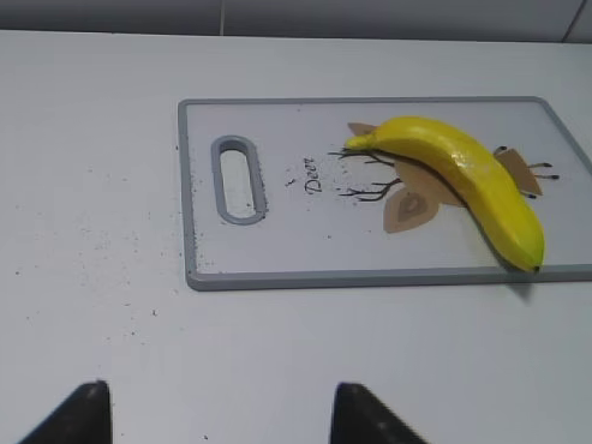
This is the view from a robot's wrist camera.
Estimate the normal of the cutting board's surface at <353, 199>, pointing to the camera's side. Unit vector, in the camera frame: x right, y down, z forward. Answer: x=0.14, y=-0.69, z=-0.71
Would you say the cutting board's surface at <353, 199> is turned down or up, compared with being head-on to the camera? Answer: up
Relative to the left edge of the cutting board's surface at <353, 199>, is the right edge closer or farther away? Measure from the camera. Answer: farther away
